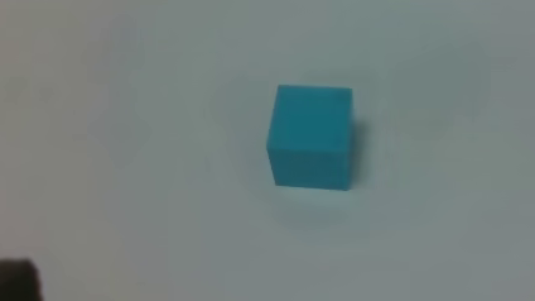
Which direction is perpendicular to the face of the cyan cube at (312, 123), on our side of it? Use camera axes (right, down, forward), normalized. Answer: x=-0.12, y=-0.52, z=-0.85
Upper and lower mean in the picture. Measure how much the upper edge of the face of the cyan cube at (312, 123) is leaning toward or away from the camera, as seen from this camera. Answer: 33 degrees away.
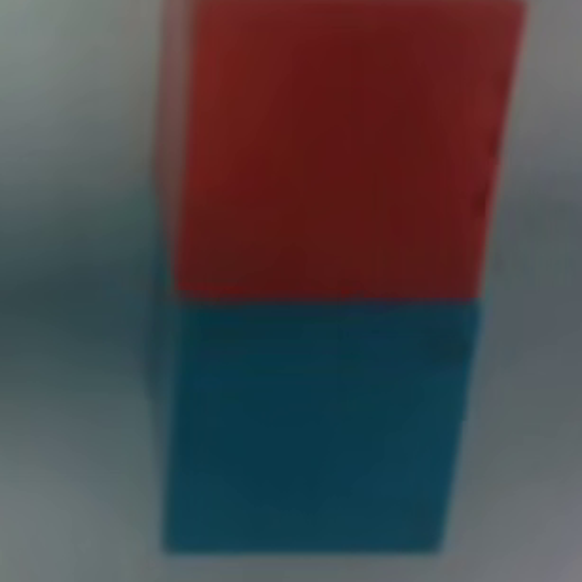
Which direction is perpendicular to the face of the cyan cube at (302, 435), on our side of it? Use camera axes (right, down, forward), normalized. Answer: x=0.19, y=0.41, z=-0.89
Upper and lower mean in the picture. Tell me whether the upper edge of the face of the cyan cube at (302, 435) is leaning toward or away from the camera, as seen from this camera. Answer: Toward.
